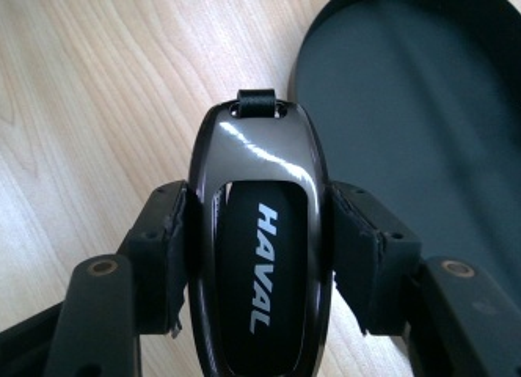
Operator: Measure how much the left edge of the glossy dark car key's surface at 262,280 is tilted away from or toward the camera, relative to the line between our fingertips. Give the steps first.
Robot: Normal (right, down, forward): (0.03, 0.02, -1.00)
Line between the fingertips: (1.00, 0.01, 0.10)
Result: Away from the camera by 4°.
